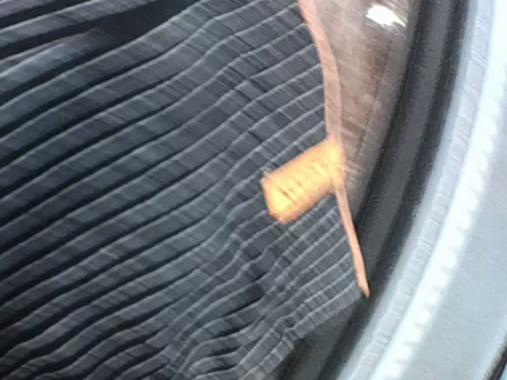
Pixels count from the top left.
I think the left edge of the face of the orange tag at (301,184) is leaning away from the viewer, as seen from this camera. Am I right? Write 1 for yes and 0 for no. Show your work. Normal (right, down, forward): x=0.67, y=0.20, z=-0.71
Result: 0
